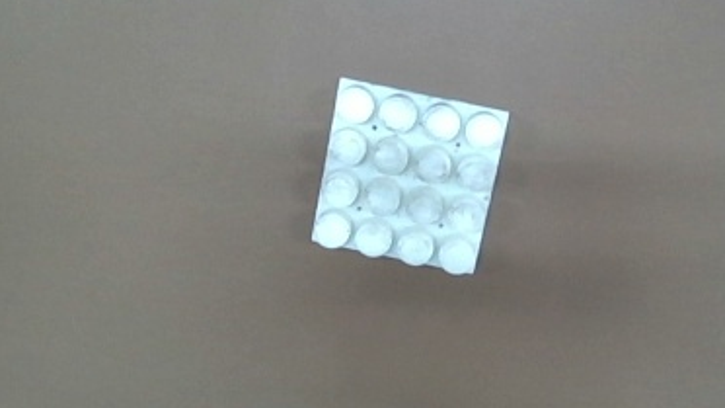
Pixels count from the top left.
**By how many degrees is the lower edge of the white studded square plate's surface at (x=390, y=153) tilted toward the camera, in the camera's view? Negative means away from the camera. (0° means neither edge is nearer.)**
-8

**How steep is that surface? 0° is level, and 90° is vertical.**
3 degrees

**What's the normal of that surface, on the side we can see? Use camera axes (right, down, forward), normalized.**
(-0.17, 0.20, -0.97)

